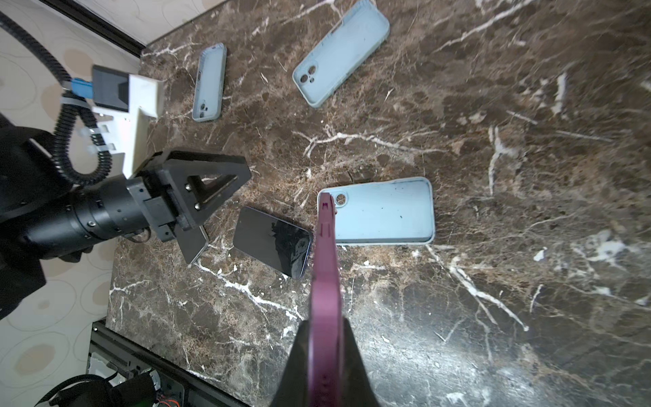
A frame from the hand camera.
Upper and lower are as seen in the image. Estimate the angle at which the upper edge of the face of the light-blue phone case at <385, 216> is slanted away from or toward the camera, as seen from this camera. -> 3 deg away.
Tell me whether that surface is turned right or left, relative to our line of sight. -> Left.
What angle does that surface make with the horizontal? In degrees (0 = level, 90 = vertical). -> 0 deg.
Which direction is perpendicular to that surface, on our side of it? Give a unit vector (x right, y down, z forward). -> [-0.45, -0.10, -0.89]
